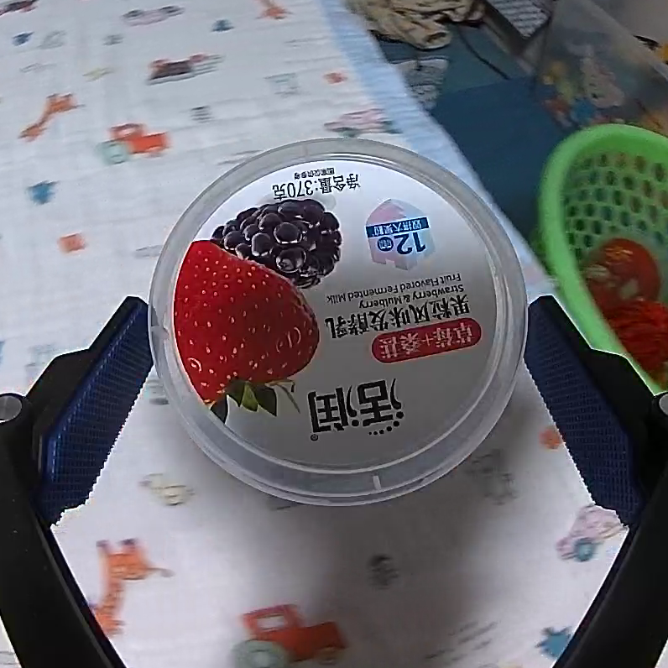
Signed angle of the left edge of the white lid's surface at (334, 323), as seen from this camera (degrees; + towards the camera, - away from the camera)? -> 1
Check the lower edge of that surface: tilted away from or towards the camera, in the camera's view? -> Towards.
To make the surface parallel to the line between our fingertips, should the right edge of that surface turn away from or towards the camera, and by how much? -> 0 degrees.
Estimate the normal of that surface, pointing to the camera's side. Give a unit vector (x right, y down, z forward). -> (0.01, -0.18, -0.98)
